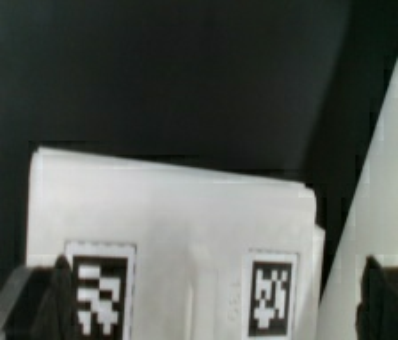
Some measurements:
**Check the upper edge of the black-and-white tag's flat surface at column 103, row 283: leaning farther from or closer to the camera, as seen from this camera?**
closer

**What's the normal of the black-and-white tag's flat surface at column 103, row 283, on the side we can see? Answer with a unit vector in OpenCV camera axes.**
(0.24, 0.17, -0.96)

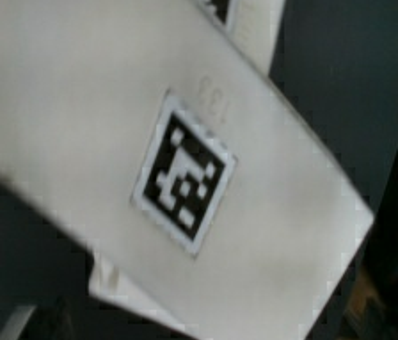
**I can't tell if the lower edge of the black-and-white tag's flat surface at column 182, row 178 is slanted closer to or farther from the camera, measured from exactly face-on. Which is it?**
farther

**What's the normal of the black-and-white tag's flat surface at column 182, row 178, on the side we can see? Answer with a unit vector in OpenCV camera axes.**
(0.02, 0.42, -0.91)

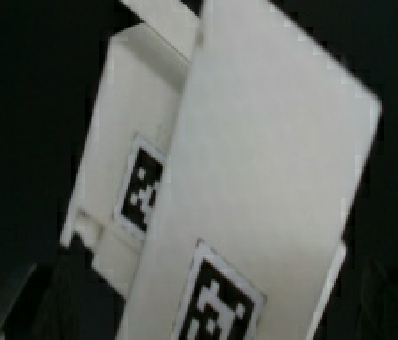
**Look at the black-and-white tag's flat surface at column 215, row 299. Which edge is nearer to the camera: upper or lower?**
upper

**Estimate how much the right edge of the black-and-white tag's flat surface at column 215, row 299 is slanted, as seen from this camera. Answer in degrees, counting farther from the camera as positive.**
6

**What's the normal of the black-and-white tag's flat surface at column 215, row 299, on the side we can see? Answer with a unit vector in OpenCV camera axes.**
(0.03, 0.28, -0.96)

